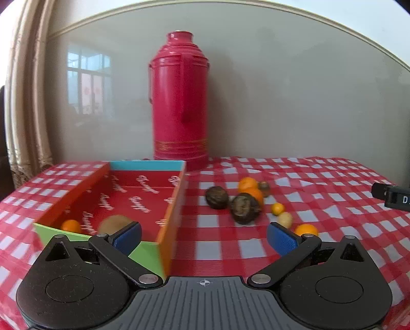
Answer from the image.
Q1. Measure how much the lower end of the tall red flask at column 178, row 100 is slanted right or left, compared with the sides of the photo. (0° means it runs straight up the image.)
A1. 1° right

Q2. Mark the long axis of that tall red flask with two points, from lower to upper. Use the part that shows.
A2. column 181, row 171 and column 178, row 31

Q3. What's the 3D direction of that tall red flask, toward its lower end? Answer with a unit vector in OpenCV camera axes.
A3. [0.00, 0.94, 0.34]

